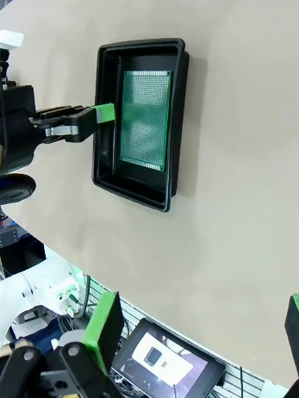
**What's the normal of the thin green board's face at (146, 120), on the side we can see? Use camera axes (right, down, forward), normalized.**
(-0.70, 0.23, -0.68)

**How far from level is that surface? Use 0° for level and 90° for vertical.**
0 deg

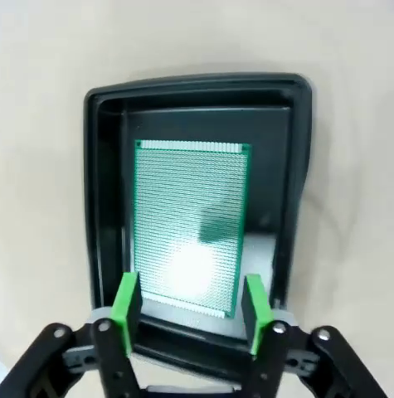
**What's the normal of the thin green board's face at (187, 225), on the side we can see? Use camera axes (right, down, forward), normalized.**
(-0.37, 0.17, -0.91)

